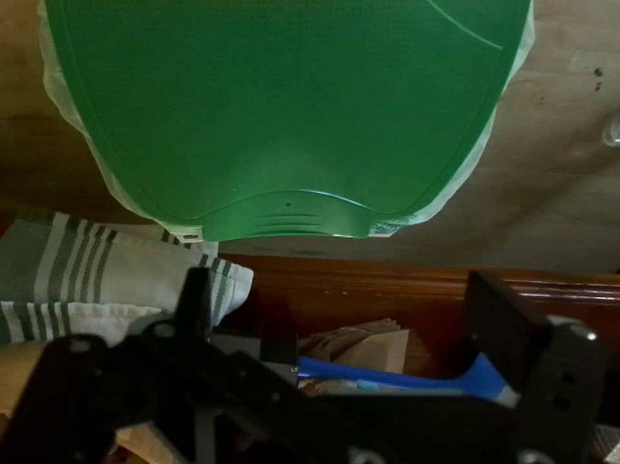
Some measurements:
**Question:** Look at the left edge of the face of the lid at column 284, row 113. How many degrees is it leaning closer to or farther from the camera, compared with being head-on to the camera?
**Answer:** closer by 7°

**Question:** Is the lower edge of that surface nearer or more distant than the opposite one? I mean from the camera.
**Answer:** more distant

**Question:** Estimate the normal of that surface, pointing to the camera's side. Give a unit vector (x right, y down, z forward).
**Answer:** x=0.16, y=0.44, z=-0.88

